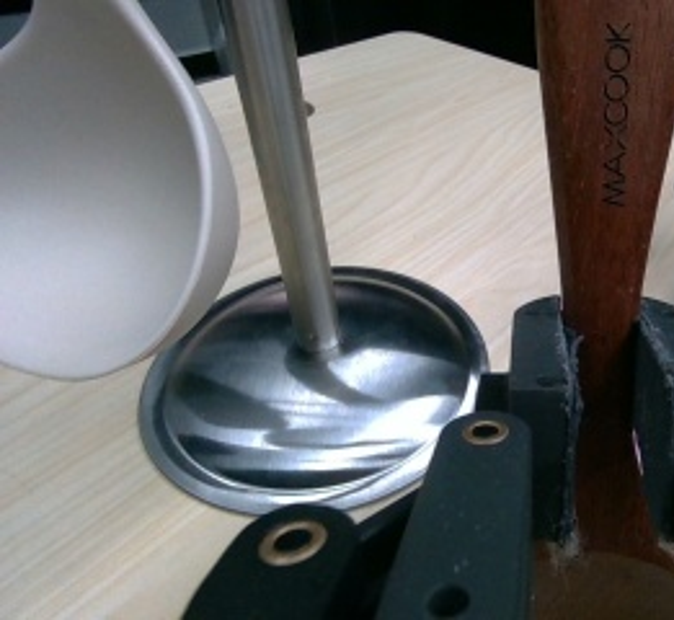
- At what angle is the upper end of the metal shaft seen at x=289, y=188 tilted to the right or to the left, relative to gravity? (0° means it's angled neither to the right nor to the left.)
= 0°.
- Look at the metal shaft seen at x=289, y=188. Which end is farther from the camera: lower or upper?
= The lower end.
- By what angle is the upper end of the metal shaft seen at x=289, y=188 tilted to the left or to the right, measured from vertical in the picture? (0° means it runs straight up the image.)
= 11° to the left.
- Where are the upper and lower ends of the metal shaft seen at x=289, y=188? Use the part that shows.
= x=253, y=0 and x=321, y=351
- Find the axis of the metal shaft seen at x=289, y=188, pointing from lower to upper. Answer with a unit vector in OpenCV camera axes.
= [-0.11, -0.75, -0.65]
